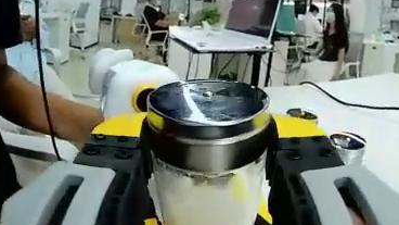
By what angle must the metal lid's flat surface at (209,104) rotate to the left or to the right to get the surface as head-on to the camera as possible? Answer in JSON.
{"turn": "left", "degrees": 2}
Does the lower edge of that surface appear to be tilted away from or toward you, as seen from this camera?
toward
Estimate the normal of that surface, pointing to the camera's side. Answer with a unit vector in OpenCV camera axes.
[0.00, -0.80, -0.60]
